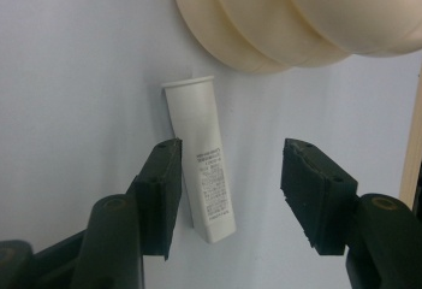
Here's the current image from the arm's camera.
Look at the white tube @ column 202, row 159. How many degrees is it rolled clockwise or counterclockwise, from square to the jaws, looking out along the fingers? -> CCW by 8 deg
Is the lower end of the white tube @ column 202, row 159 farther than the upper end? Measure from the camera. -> Yes
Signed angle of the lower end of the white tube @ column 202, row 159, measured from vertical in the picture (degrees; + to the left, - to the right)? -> -8
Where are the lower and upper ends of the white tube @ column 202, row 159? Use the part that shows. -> column 214, row 242 and column 191, row 79
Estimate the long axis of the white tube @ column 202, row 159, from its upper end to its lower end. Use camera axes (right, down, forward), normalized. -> x=0.12, y=0.95, z=0.30
